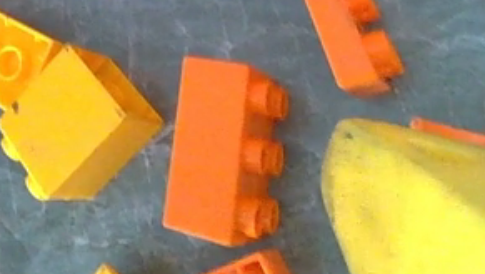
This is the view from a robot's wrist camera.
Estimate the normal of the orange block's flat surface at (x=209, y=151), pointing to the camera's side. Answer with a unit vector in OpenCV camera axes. (-0.27, -0.05, -0.96)
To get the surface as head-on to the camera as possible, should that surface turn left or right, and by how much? turn it 18° right
